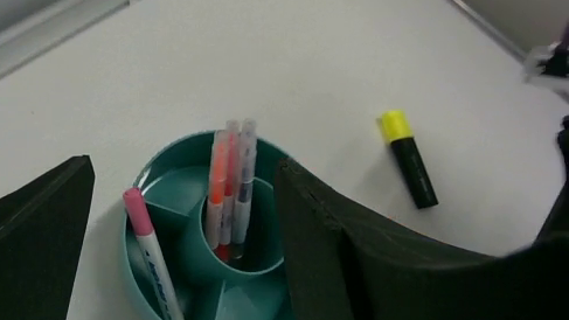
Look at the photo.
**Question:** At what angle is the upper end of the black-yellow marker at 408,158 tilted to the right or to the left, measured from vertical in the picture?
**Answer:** to the left by 22 degrees

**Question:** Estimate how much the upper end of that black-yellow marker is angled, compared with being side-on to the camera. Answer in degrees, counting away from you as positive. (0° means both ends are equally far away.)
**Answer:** 11

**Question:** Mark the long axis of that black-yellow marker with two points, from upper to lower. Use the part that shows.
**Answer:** 388,110 and 428,208

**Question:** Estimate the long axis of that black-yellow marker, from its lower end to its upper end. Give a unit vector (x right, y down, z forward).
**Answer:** [-0.26, -0.93, 0.26]

